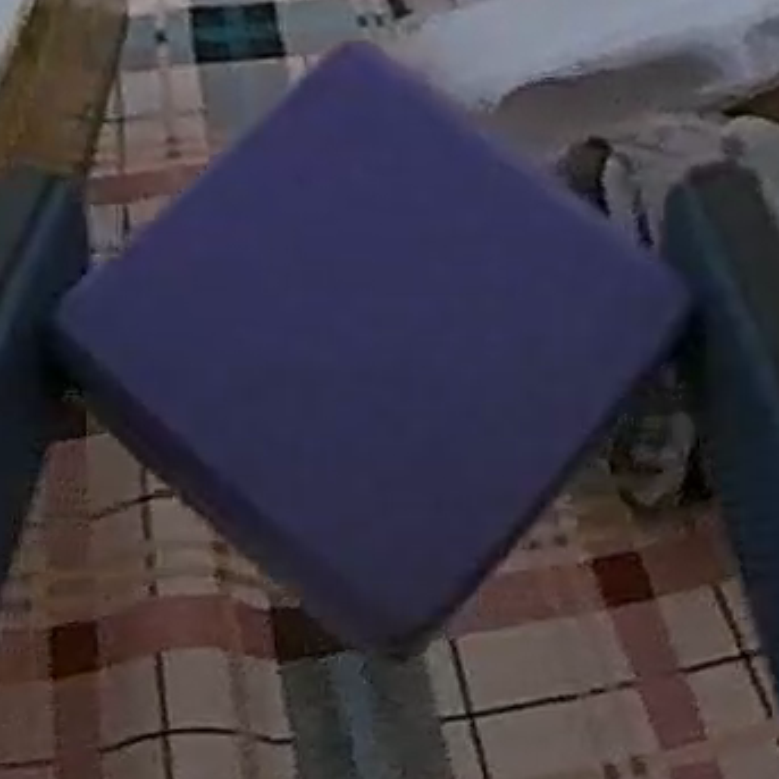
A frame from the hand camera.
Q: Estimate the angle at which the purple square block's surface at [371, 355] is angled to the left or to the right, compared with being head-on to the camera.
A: 1 deg left
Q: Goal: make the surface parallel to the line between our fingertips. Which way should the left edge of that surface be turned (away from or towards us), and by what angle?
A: turn it 2 deg towards us
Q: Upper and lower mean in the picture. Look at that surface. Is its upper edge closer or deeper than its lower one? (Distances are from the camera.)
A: deeper
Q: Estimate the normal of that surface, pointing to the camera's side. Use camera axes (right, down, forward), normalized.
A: (0.00, -0.32, -0.95)
